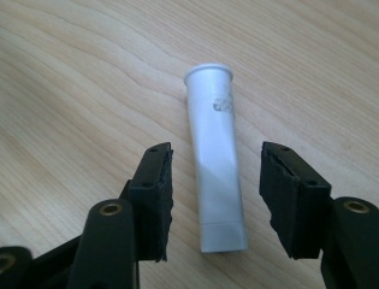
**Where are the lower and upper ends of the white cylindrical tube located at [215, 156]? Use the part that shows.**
[223, 251] and [208, 63]

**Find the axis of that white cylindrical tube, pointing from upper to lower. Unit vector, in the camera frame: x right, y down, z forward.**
[0.05, 0.96, -0.26]

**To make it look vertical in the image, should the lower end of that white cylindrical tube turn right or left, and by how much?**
turn it left by 4°

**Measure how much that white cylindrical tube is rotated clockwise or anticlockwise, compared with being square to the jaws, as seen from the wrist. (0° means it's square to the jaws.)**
anticlockwise by 4°

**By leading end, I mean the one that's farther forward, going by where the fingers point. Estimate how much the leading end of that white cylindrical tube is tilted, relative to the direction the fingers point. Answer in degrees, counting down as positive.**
-57

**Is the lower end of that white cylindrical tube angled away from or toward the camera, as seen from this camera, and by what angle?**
toward the camera by 14°

